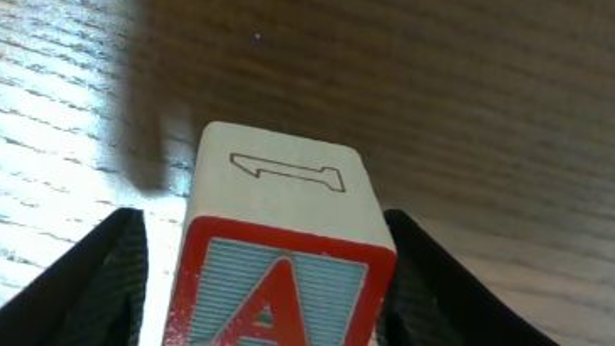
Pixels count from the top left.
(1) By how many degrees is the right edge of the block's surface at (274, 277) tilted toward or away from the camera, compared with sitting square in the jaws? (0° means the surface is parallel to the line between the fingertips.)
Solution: 0°
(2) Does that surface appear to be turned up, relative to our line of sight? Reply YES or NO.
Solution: NO
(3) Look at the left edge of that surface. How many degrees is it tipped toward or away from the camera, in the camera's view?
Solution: 2° toward
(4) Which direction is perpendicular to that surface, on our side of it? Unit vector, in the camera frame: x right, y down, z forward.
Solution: [0.08, 0.51, -0.86]
